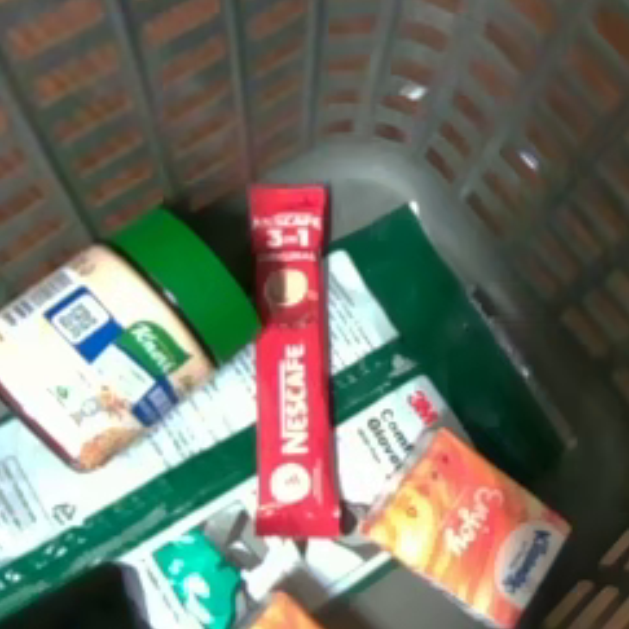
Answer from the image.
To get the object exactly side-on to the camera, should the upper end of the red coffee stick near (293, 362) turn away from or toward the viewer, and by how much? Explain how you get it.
Ends: upper (293, 187); lower (293, 540)
Axis, lower to upper (right, down, forward): [-0.01, -0.94, 0.35]
Result: Turn it 18 deg toward the viewer.
